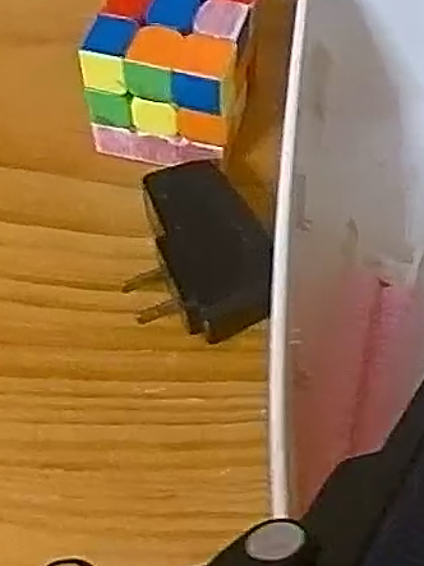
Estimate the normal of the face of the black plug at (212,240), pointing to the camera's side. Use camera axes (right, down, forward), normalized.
(-0.04, -0.49, -0.87)

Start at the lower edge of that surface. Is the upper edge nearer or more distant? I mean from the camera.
More distant.

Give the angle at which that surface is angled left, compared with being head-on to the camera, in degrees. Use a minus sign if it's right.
2

